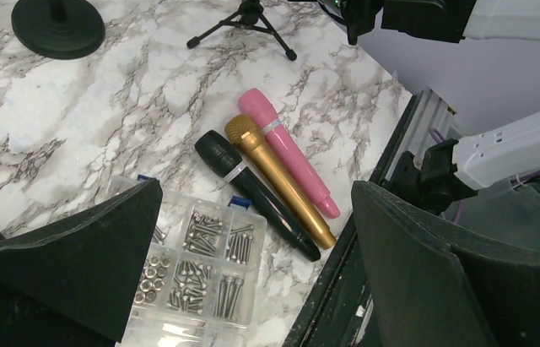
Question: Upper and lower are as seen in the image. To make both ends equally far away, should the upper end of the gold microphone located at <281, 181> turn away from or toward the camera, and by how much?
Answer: turn it away from the camera by 8°

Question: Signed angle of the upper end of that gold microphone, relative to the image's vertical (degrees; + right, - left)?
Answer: -38

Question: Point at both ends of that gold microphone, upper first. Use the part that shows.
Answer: <233, 118> and <332, 246>

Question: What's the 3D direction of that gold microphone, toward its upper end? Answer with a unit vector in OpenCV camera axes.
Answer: [-0.61, -0.79, -0.09]

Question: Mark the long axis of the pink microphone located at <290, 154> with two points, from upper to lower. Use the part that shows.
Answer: <247, 91> and <334, 218>

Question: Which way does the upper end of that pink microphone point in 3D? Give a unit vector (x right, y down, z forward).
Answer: [-0.57, -0.82, -0.06]

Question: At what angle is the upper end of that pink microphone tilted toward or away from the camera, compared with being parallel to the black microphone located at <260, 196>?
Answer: away by 6°

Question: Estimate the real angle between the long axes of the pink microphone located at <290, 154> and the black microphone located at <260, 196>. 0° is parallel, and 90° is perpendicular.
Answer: 10°

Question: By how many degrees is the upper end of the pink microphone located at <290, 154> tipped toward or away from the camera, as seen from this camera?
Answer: toward by 3°

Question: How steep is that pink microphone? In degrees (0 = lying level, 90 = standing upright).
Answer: 5°

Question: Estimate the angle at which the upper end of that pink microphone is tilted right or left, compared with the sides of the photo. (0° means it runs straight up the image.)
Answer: left by 35°

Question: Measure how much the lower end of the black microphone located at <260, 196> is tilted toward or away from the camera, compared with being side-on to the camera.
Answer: away by 11°

